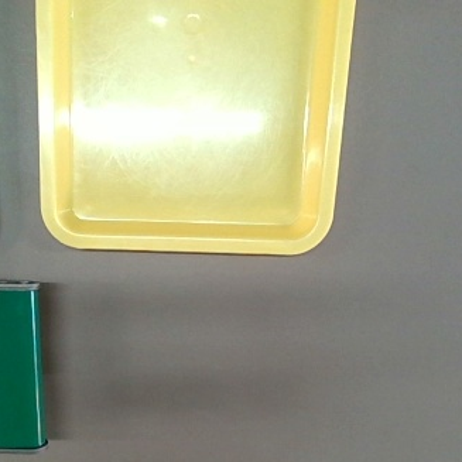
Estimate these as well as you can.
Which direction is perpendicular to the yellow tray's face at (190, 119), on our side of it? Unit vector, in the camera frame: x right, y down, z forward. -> x=0.10, y=0.08, z=-0.99
